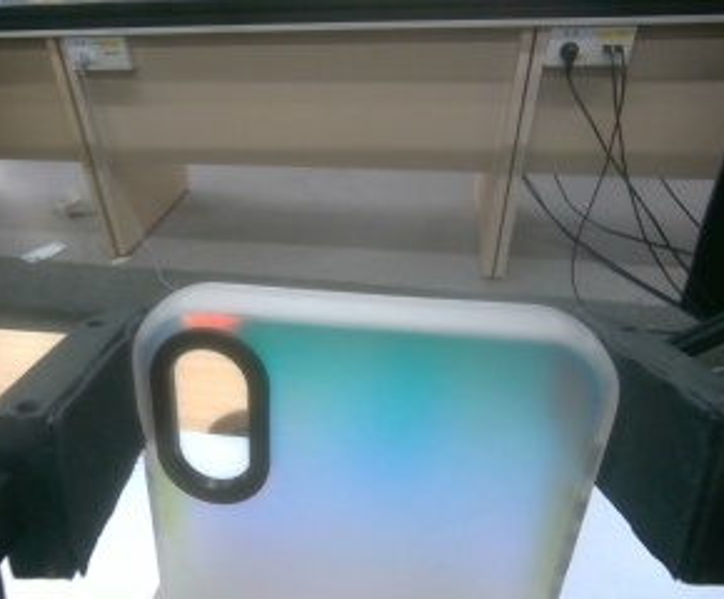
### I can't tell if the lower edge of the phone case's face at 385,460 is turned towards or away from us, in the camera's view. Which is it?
Away.

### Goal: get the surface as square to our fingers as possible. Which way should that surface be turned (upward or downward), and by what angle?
Turn it up by 2°.

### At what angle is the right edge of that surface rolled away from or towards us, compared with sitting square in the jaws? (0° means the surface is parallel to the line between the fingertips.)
Towards by 5°.

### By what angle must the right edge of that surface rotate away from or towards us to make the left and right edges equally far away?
Turn it towards us by 3°.

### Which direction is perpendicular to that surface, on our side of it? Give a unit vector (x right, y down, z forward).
x=0.02, y=0.35, z=-0.94

